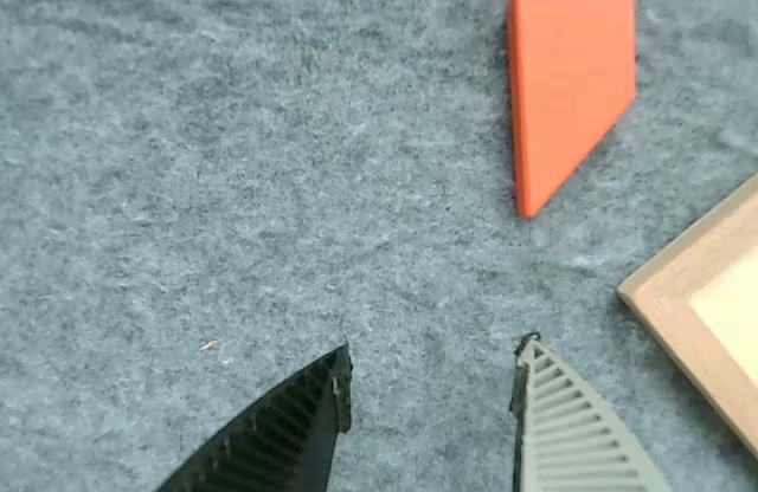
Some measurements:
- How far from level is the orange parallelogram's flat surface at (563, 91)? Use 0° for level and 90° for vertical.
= 2°
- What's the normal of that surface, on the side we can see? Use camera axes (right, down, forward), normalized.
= [-0.01, 0.13, -0.99]
